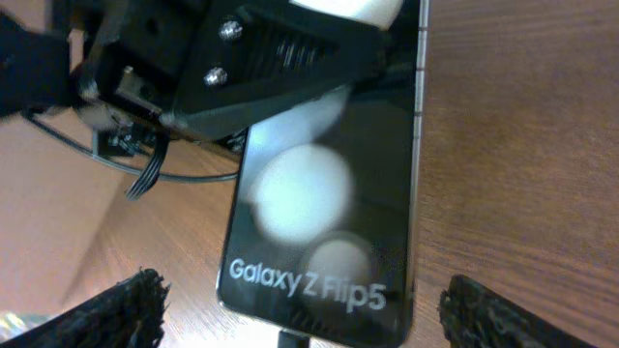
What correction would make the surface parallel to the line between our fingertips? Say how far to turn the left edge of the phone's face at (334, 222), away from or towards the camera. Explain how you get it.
Normal (right, down, forward): [-0.49, -0.25, -0.83]
Line between the fingertips: [1.00, 0.01, 0.00]
Result: turn it towards the camera by 30°
